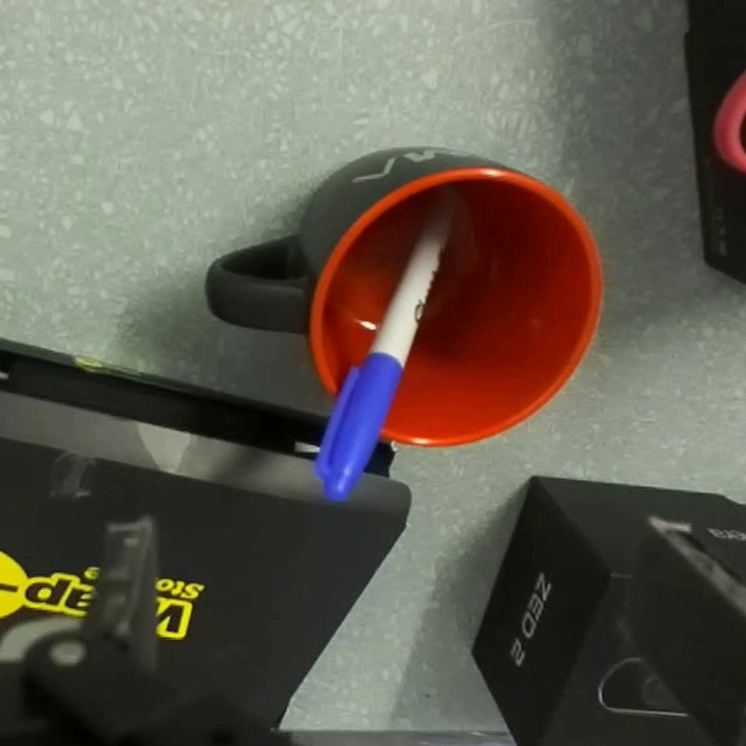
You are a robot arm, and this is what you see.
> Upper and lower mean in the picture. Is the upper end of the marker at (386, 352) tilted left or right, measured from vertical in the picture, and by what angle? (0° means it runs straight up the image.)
23 deg right
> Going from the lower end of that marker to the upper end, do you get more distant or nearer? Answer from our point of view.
more distant
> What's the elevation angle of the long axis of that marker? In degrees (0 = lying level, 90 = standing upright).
48 deg
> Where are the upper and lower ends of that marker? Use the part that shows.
(451, 198) and (326, 498)
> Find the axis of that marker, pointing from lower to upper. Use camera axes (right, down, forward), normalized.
x=0.31, y=-0.75, z=0.58
